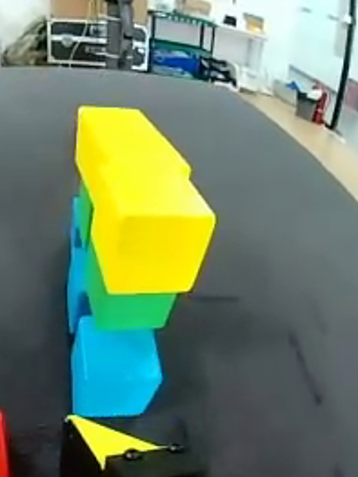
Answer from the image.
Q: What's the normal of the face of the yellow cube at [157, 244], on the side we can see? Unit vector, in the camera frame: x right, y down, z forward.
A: (0.28, 0.56, -0.78)
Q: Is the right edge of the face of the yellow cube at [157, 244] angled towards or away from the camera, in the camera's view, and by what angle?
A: away from the camera by 16°
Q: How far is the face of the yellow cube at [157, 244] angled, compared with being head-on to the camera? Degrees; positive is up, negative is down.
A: -36
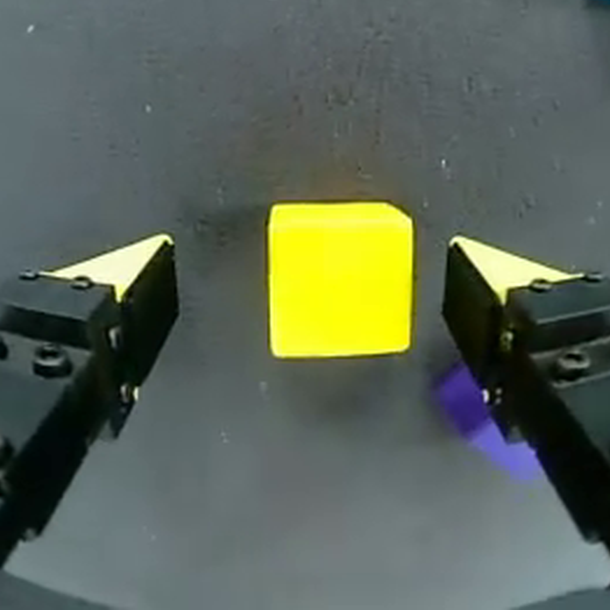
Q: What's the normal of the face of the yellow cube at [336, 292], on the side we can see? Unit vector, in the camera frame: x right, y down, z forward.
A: (0.05, 0.33, -0.94)
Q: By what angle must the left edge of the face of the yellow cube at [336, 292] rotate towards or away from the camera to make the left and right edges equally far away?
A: turn it away from the camera by 7°
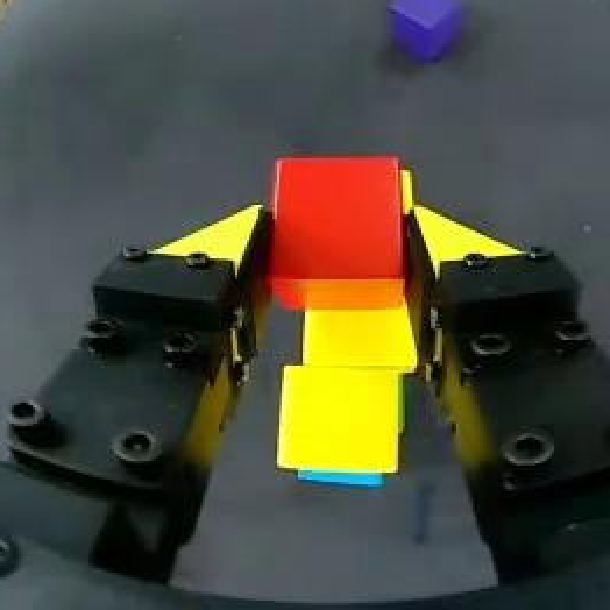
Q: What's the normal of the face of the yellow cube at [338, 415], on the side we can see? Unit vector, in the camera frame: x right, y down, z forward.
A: (-0.17, -0.21, -0.96)
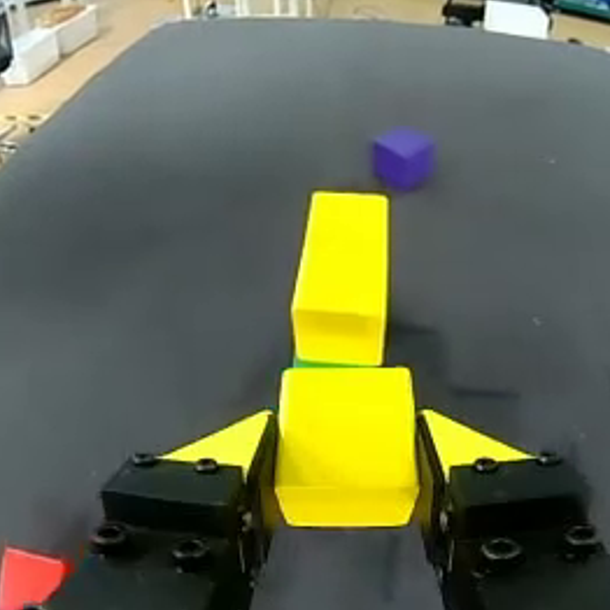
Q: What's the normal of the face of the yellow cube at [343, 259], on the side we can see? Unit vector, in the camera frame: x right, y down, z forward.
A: (-0.07, -0.63, -0.77)
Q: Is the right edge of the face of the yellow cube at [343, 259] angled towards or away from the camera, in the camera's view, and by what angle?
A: towards the camera by 1°
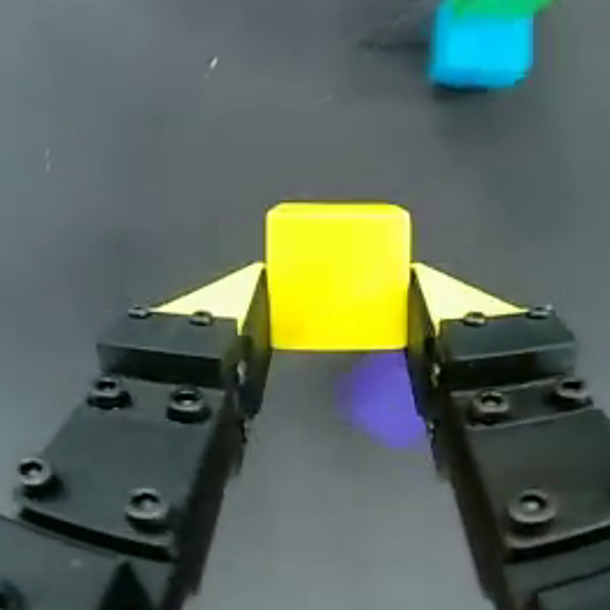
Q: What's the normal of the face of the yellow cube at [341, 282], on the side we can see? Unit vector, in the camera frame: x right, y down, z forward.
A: (-0.08, 0.08, -0.99)
